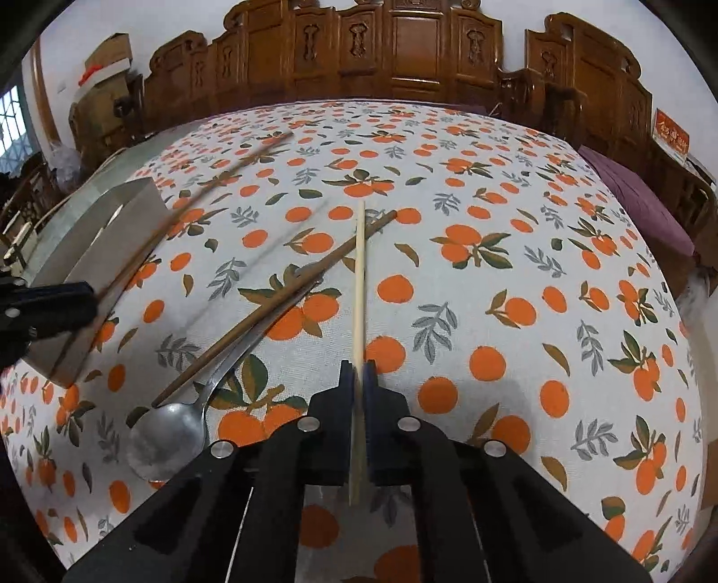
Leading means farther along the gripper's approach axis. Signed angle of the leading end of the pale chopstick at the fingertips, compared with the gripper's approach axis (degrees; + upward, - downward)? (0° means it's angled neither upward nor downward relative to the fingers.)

40

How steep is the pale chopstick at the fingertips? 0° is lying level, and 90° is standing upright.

2°

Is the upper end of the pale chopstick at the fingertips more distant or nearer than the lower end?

more distant

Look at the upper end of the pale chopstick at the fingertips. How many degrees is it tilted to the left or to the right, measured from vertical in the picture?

1° right

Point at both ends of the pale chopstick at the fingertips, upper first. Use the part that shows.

<360, 200> and <356, 505>

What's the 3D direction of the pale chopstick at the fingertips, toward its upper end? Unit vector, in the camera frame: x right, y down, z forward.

[0.01, -0.80, 0.61]

